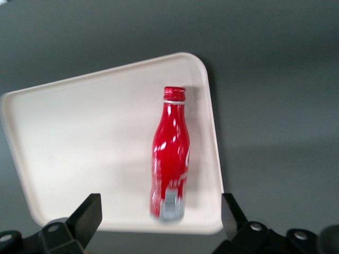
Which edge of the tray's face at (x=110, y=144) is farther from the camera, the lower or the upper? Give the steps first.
Normal (right, down, forward): x=-0.25, y=0.17, z=-0.95
Result: the lower edge

